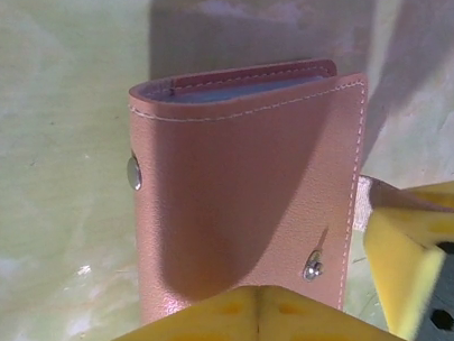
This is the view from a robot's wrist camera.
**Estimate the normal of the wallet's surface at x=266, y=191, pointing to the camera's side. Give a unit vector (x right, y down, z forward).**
[0.68, 0.27, -0.68]

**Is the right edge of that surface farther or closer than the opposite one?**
Farther

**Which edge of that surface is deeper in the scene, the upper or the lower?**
Lower

